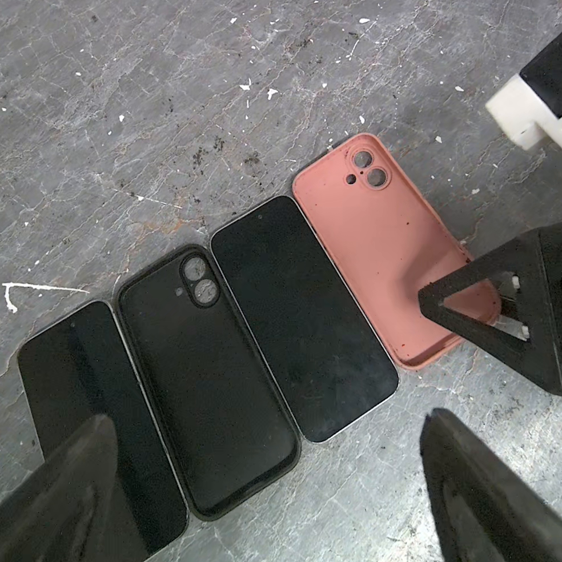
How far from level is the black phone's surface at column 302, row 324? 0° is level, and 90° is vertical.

1°

